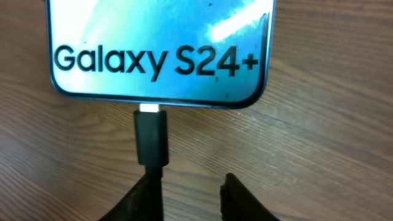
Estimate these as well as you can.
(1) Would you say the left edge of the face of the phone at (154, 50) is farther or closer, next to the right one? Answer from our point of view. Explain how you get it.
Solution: Normal (right, down, forward): (-0.16, 0.16, -0.97)
Result: Farther
